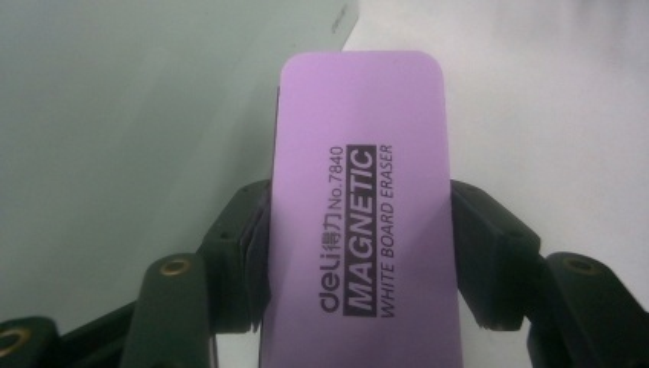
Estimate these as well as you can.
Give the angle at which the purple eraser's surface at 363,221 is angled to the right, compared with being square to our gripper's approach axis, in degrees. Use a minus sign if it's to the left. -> -2
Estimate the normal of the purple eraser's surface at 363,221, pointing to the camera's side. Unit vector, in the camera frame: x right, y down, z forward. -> [-0.03, -0.19, -0.98]
